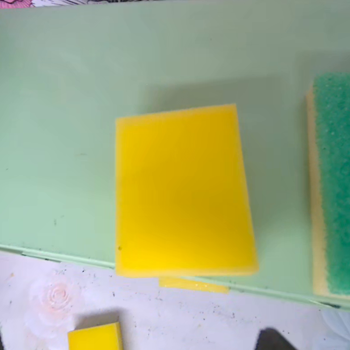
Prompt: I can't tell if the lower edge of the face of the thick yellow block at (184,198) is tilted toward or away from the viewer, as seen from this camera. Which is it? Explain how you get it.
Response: Normal (right, down, forward): [-0.07, -0.30, -0.95]
Result: toward the viewer

